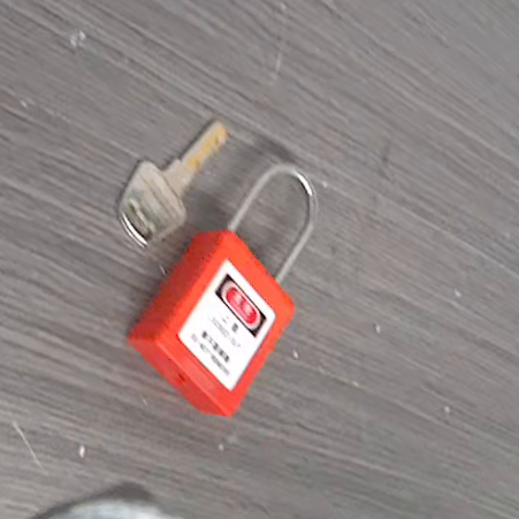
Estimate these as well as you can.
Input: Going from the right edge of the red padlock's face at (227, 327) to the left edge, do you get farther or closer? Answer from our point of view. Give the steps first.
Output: Normal (right, down, forward): [0.64, -0.03, -0.77]
Result: closer
